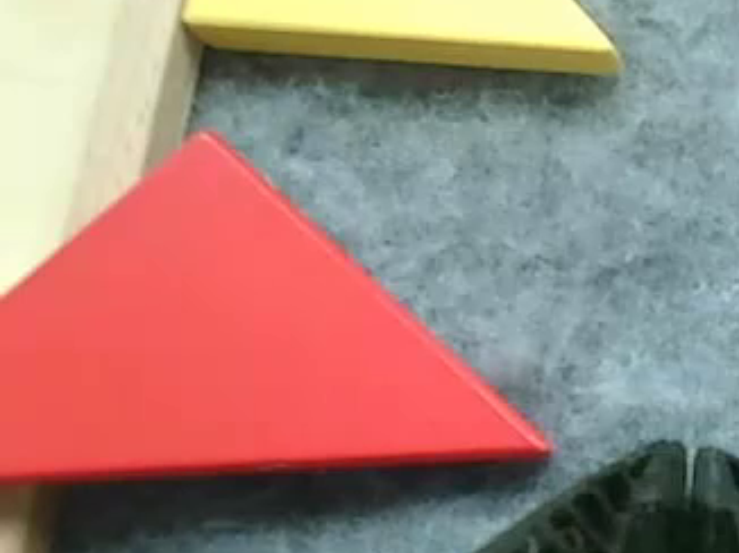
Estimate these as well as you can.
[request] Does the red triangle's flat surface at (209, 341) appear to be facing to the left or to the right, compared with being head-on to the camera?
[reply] to the left
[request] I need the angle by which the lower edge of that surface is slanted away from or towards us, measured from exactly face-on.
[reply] 12° towards us
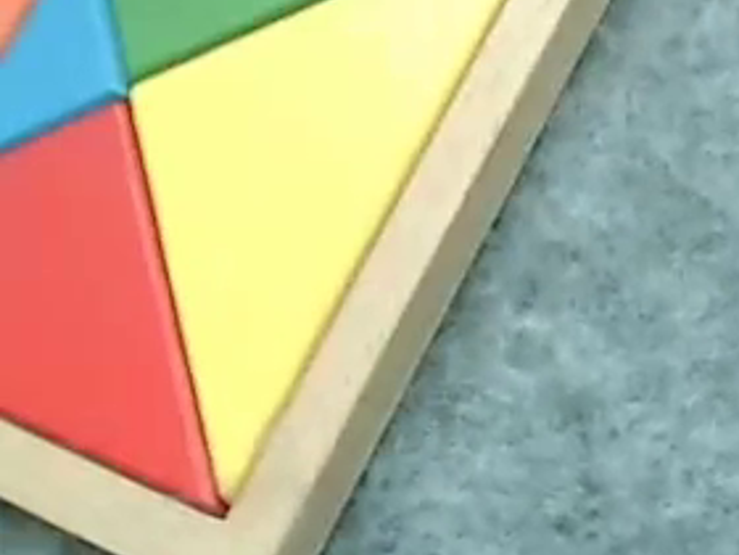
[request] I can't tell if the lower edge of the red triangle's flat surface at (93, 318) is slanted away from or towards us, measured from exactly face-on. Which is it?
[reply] towards us
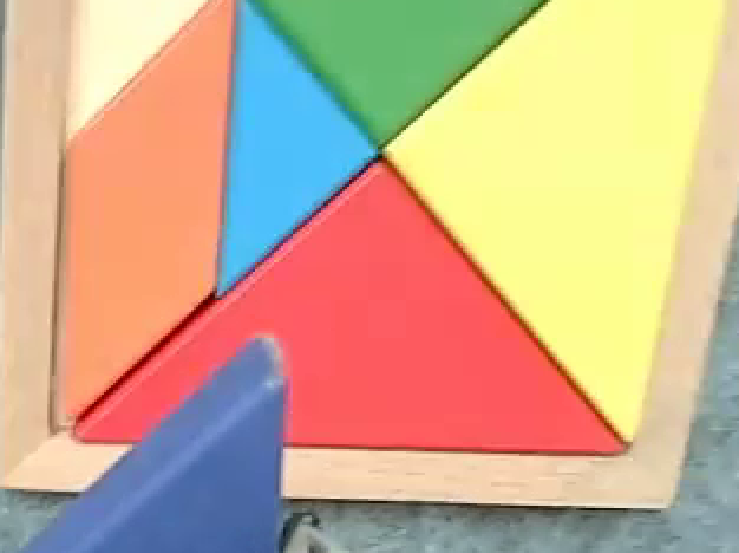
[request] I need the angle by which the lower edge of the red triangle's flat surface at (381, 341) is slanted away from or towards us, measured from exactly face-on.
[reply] 13° away from us
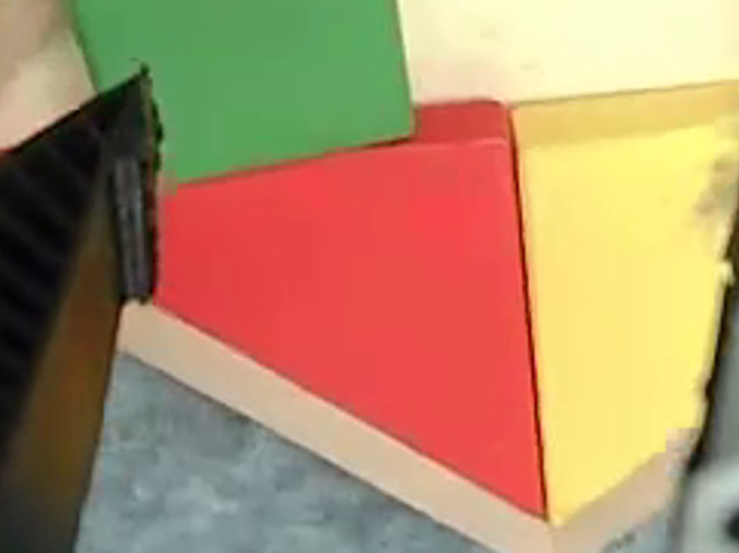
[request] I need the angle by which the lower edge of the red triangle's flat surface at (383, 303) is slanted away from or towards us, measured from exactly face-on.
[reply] 44° away from us
